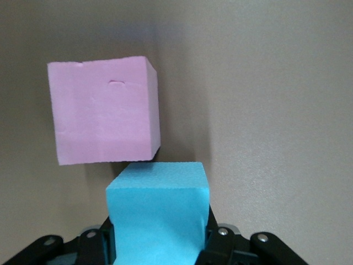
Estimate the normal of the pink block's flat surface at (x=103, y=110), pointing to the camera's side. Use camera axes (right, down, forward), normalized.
(-0.01, 0.09, -1.00)
